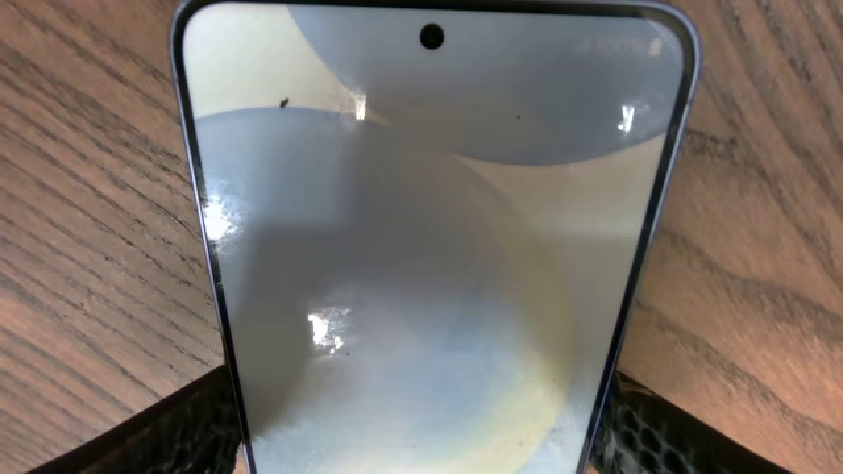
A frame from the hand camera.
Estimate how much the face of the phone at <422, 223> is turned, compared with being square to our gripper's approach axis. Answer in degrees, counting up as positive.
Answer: 4
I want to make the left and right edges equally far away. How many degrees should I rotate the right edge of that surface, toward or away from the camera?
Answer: Turn it away from the camera by 1 degree
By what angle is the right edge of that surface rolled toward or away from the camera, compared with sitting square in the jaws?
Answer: Toward by 1 degree
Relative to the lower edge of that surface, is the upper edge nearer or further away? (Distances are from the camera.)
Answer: Nearer
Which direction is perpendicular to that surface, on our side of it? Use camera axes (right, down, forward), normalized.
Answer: x=-0.02, y=0.38, z=-0.92
